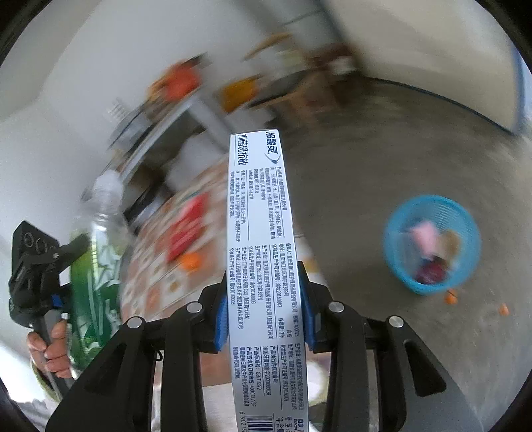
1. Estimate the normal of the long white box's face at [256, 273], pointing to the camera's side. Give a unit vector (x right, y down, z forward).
[-0.07, -0.46, -0.88]
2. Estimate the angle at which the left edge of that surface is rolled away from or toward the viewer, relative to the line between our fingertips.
5 degrees away from the viewer
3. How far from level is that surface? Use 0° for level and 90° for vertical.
33 degrees
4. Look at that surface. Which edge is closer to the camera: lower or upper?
The lower edge
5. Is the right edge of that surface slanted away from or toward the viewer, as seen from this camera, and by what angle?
7 degrees toward the viewer
